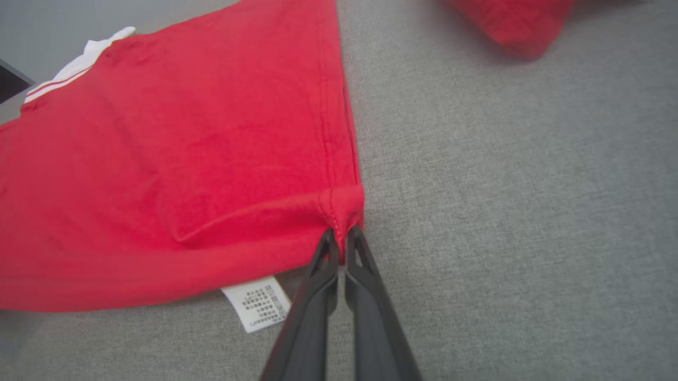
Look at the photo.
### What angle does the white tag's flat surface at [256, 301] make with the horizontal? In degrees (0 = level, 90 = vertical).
14°

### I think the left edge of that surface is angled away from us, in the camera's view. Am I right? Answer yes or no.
yes

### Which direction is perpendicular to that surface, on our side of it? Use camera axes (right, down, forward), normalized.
x=-0.22, y=-0.12, z=-0.97

